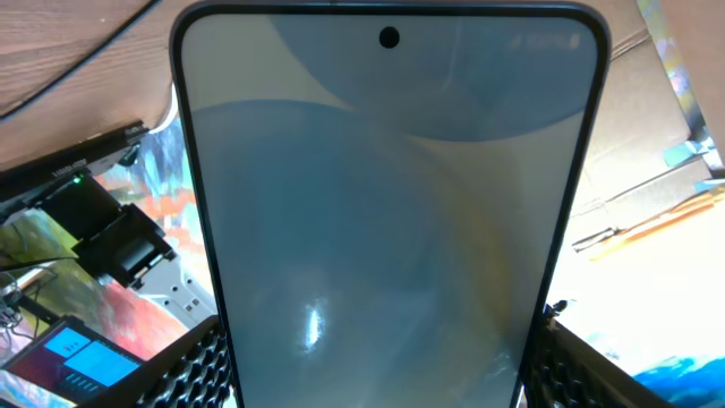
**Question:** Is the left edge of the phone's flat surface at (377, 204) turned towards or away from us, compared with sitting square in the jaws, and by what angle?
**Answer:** 2 degrees away

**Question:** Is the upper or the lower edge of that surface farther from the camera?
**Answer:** Lower

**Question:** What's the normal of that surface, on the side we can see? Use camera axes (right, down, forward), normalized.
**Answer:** (-0.04, 0.38, -0.92)

